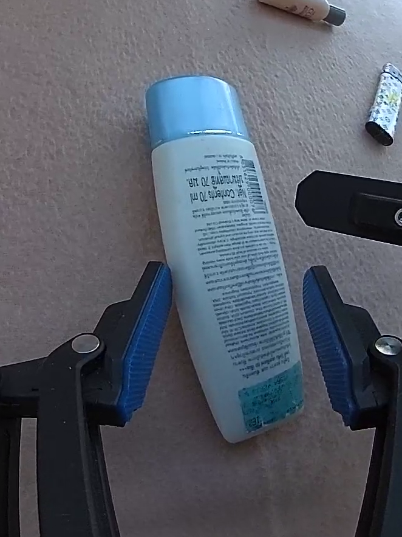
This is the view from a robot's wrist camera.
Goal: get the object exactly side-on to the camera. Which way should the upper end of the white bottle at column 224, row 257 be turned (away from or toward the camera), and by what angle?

Turn it 6 degrees toward the camera.

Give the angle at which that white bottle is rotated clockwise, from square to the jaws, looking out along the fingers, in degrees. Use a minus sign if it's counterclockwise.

-14

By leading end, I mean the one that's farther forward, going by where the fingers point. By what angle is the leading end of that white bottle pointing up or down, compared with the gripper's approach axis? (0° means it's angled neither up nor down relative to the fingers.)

58 degrees up.

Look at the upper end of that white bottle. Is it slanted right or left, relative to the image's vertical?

Left.

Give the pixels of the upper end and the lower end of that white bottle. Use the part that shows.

column 187, row 75 and column 265, row 436

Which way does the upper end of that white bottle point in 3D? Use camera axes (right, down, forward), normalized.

x=-0.20, y=-0.98, z=0.06

